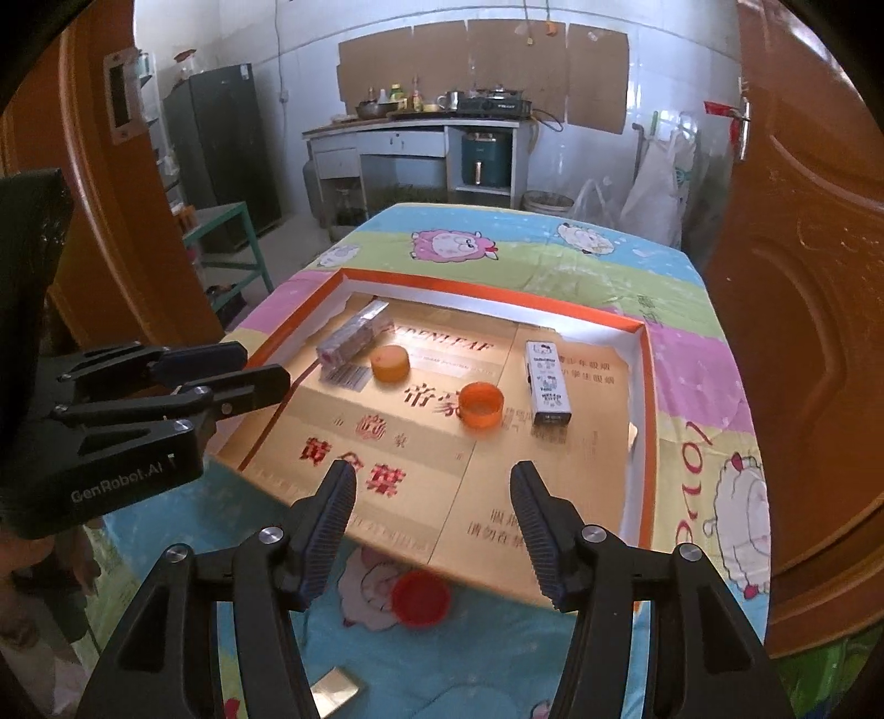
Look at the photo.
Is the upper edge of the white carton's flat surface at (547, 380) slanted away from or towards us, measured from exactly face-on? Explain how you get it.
Normal (right, down, forward): [-0.04, -0.77, -0.64]
Result: Away from us
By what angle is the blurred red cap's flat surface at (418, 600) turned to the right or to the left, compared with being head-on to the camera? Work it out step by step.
Normal (right, down, forward): [-0.12, -0.65, -0.75]
Result: To the left by 10 degrees
